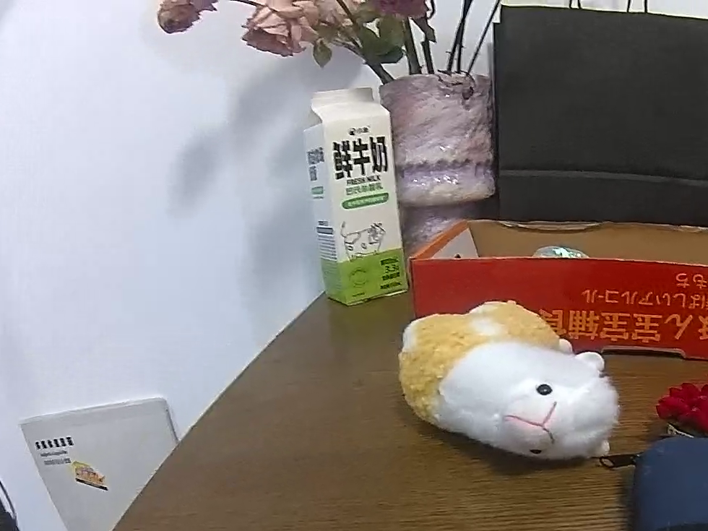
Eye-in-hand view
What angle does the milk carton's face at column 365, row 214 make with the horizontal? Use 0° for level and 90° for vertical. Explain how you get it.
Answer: Normal (right, down, forward): x=0.35, y=0.10, z=-0.93
Up: x=-0.14, y=-0.98, z=-0.17
Result: 90 degrees
